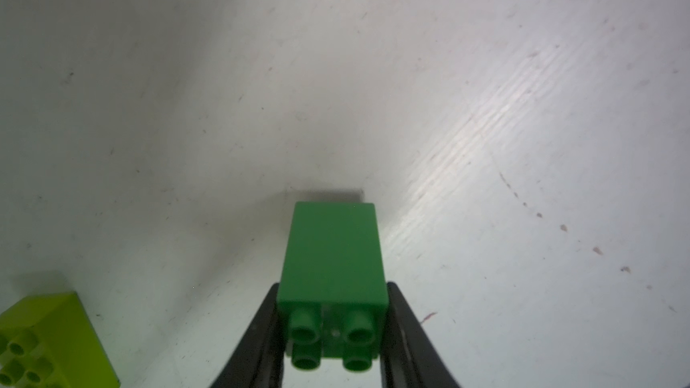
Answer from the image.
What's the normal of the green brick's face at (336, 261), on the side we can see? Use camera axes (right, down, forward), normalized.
x=0.04, y=-0.77, z=-0.64
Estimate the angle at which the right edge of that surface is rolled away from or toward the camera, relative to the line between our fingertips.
2° away from the camera
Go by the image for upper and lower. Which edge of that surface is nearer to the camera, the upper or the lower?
the lower edge
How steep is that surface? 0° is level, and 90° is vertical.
77°
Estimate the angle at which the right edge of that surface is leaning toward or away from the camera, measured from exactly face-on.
2° away from the camera
